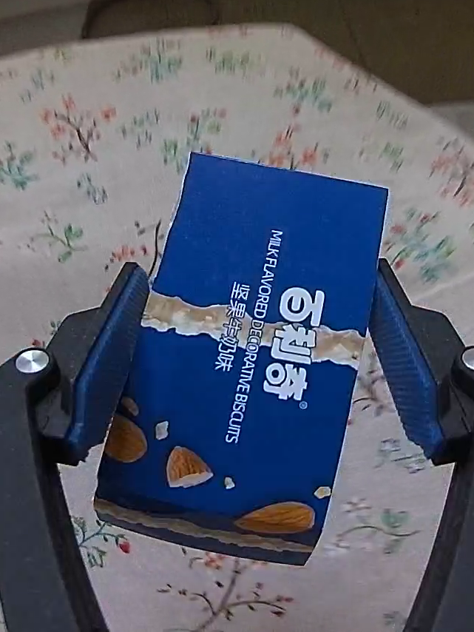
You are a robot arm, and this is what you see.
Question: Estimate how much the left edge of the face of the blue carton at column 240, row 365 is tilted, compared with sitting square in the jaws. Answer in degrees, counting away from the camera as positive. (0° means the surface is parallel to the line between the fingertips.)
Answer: 0

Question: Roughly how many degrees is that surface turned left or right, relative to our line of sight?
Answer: left by 1°

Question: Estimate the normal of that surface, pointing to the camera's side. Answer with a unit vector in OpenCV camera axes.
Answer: (-0.03, -0.21, -0.98)

